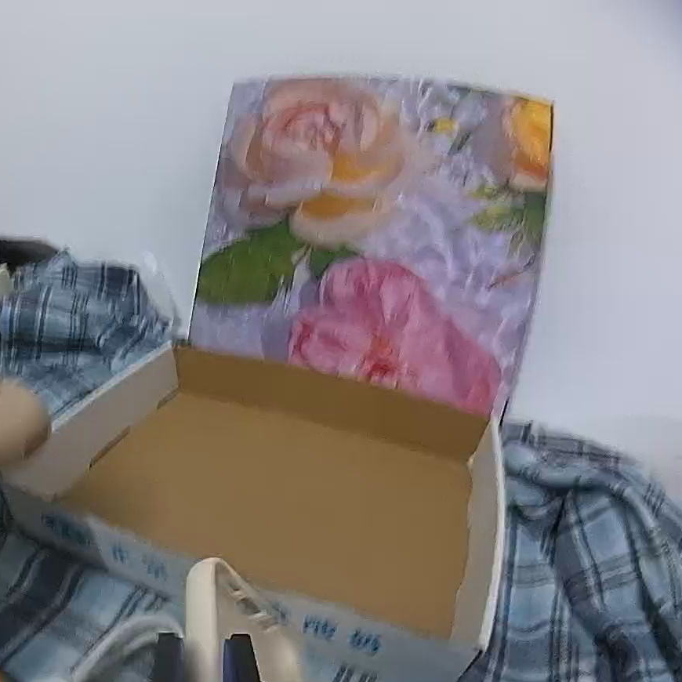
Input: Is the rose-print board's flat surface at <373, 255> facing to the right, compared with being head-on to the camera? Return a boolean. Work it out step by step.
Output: Normal (right, down, forward): (-0.36, -0.05, -0.93)
Result: false
